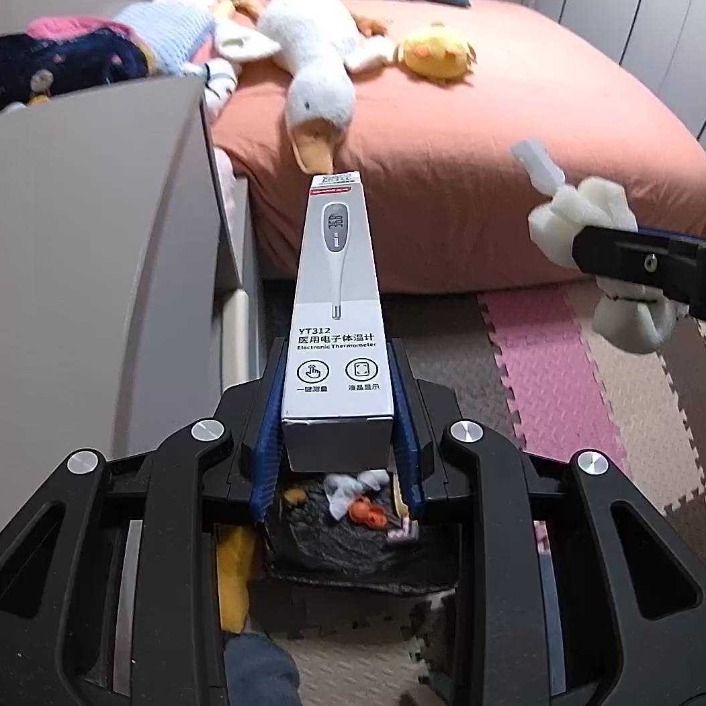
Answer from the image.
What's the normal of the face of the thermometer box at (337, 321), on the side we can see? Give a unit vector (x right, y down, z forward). (-0.03, -0.70, -0.71)
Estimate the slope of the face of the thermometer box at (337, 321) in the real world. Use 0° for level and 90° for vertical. 17°
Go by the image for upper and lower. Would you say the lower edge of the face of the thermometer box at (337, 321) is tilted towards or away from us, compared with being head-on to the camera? towards
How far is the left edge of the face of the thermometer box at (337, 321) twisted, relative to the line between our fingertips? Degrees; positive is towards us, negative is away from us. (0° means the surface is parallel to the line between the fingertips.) -4
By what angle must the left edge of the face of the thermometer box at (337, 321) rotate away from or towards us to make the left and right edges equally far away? turn it towards us by 5°
